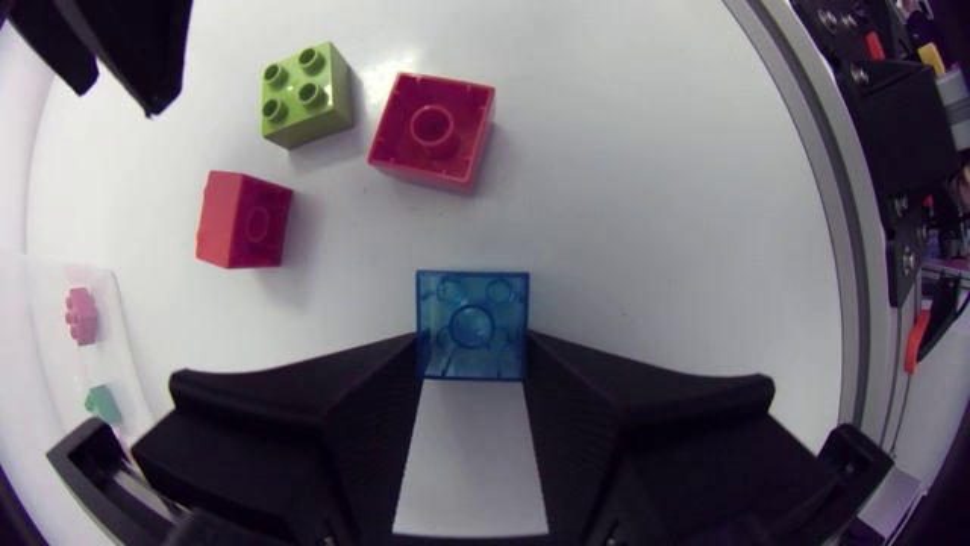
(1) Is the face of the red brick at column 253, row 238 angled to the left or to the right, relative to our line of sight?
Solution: Right
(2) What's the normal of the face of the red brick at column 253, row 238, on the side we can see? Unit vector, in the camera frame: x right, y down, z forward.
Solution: [0.98, 0.18, -0.03]
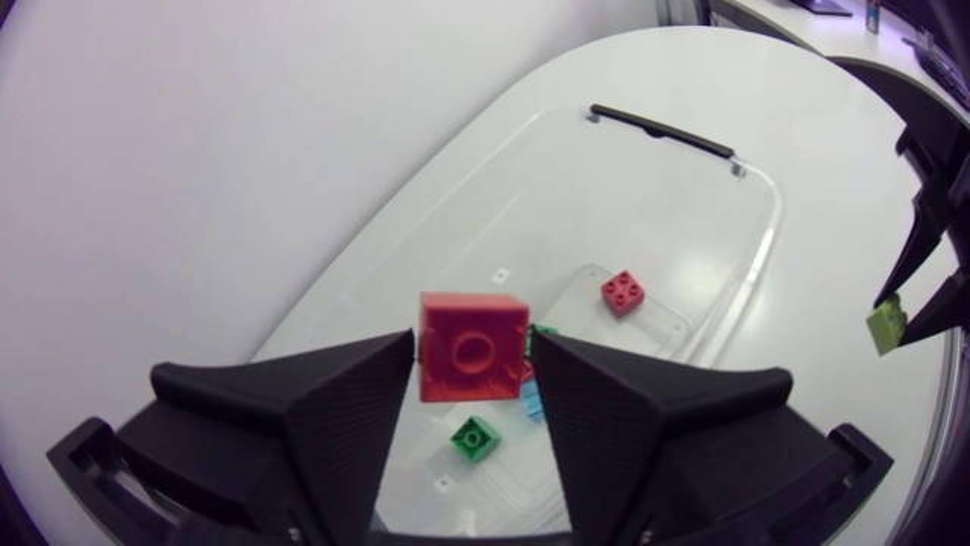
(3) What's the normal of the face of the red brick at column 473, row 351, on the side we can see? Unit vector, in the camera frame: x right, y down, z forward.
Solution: [0.14, 0.12, -0.98]
